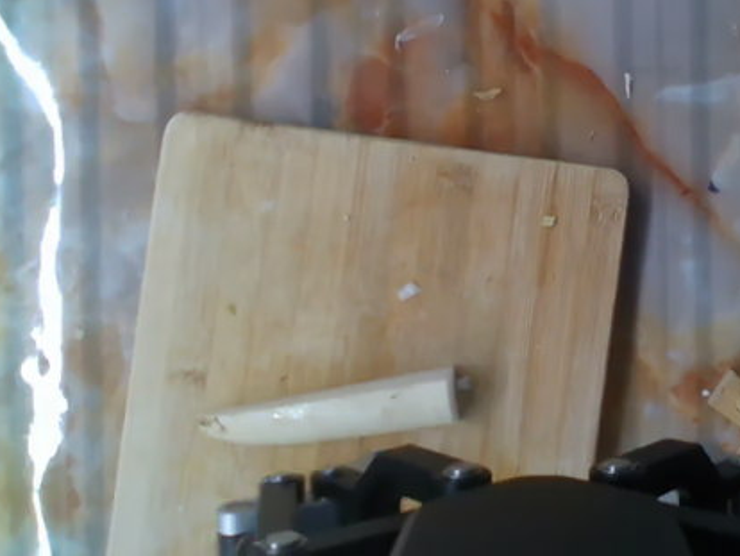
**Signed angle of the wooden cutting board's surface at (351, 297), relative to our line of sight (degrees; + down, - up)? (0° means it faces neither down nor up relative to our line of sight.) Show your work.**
Normal (right, down, forward): (-0.20, 0.04, -0.98)
Result: 4

